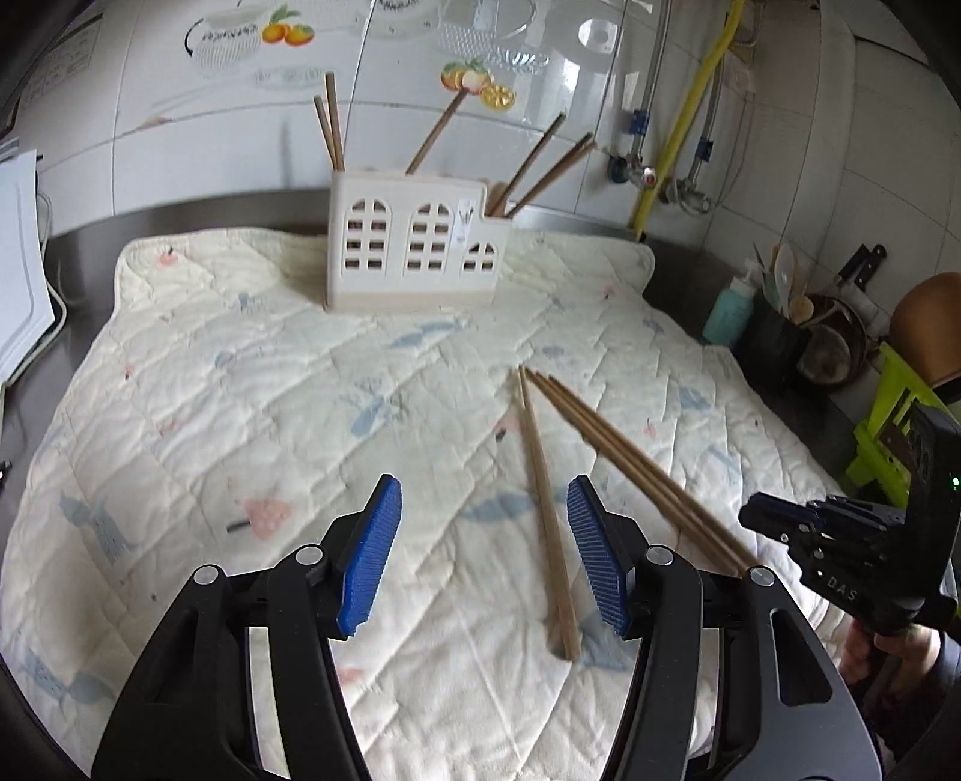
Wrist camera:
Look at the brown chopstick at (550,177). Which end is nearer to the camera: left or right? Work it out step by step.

Ends: right (595,137); left (507,218)
Axis, left to right (right, down, forward): [0.62, -0.45, -0.64]
Result: right

